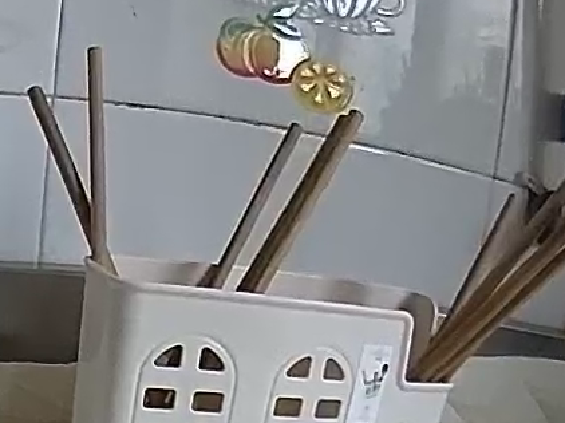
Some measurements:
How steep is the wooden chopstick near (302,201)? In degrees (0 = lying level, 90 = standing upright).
65 degrees

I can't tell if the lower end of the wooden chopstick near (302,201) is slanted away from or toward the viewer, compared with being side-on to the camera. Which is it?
toward the viewer

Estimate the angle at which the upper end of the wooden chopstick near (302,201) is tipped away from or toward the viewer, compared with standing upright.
16 degrees away from the viewer

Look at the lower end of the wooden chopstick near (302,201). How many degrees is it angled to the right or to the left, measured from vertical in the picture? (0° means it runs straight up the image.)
30 degrees to the left

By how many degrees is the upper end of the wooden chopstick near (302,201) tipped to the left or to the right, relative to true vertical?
21 degrees to the right

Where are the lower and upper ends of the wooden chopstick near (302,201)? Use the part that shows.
(248,294) and (355,109)

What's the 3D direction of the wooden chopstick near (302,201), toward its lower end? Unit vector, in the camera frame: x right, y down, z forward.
x=-0.50, y=0.85, z=-0.18

